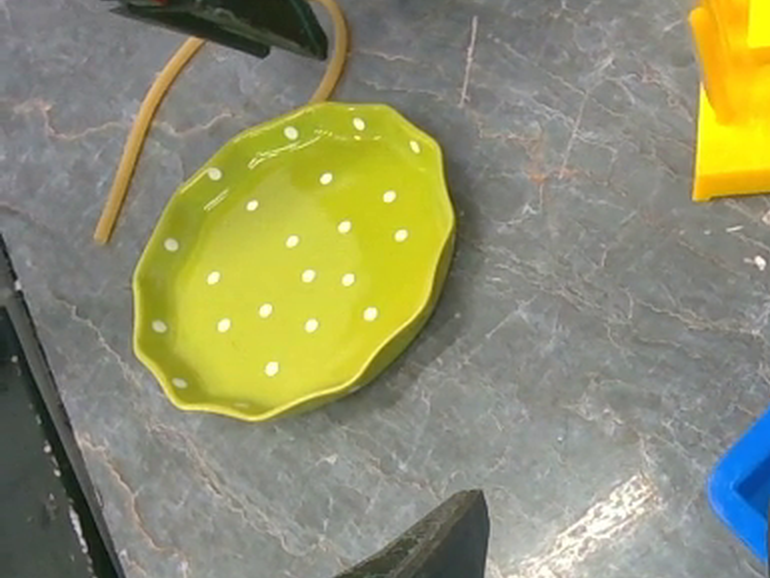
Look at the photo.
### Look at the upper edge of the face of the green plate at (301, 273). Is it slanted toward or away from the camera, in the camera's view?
away from the camera

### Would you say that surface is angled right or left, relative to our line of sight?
left

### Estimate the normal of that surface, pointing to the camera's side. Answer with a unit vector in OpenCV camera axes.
(-0.49, -0.46, -0.74)

